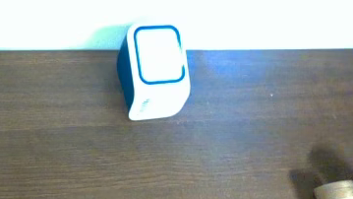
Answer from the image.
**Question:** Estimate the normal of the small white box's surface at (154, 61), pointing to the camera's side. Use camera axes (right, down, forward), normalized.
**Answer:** [0.46, -0.27, -0.85]

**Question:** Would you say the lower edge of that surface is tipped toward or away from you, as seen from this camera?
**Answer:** Toward me.

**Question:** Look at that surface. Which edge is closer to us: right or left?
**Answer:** The left edge.

